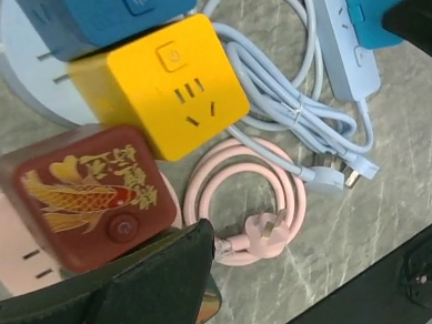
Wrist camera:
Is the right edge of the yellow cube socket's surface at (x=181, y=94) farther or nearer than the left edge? Farther
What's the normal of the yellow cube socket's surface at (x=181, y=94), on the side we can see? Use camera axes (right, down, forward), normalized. (0.51, 0.08, -0.86)
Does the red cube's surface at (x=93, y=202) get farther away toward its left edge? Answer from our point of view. No
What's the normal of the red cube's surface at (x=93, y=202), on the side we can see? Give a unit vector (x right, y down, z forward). (0.50, 0.03, -0.87)
